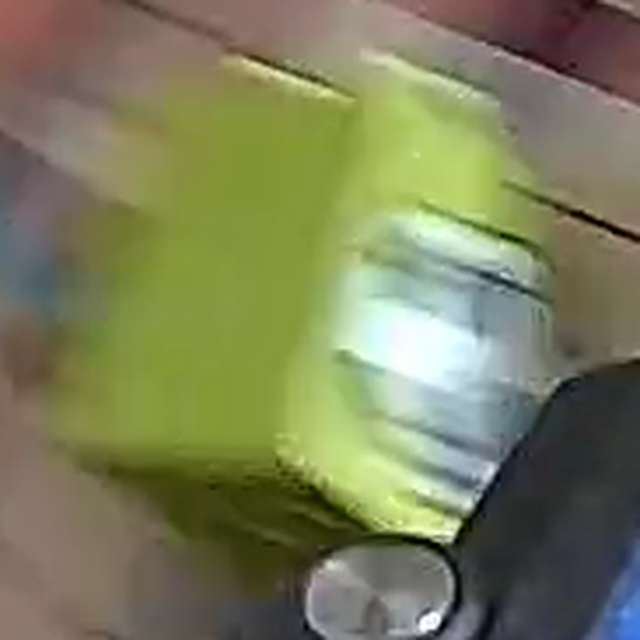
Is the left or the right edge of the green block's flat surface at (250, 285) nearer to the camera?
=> right
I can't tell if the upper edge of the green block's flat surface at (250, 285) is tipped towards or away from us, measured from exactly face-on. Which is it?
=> away
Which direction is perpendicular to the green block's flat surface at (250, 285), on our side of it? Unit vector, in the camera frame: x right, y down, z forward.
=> [-0.53, -0.47, -0.71]
